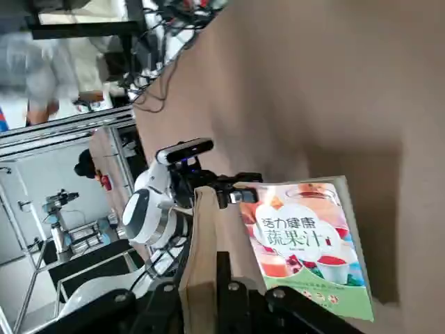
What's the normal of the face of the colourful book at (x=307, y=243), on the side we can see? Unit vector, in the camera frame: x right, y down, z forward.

(-0.63, 0.36, -0.69)

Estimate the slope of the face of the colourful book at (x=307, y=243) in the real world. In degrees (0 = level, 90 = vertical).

18 degrees

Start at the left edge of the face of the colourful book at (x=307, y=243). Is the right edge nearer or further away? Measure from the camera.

nearer

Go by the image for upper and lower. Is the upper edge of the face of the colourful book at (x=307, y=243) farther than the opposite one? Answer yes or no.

no

